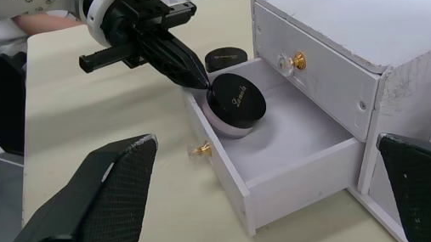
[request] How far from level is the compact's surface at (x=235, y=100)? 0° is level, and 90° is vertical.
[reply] 33 degrees.
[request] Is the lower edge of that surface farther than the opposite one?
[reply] No.
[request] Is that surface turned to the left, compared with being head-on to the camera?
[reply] No.
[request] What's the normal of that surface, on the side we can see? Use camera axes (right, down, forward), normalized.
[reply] x=0.37, y=-0.51, z=-0.78
